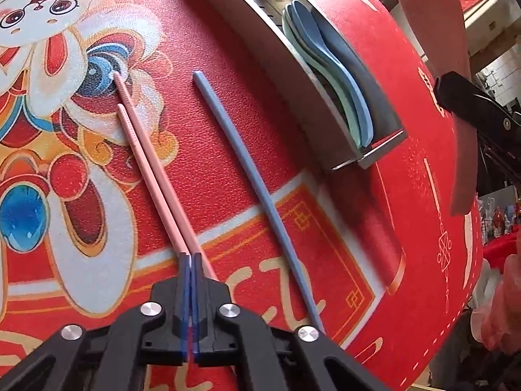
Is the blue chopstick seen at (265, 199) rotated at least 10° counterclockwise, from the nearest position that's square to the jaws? Yes.
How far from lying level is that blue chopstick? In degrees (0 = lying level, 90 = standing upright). 2°.
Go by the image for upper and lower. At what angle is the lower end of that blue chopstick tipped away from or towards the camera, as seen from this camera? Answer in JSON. {"direction": "away", "degrees": 4}
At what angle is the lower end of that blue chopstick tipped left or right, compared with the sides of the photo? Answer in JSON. {"direction": "right", "degrees": 26}
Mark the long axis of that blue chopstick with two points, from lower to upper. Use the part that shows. (321, 333) and (195, 71)
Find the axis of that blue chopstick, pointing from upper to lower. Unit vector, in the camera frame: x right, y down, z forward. [0.44, 0.90, 0.02]
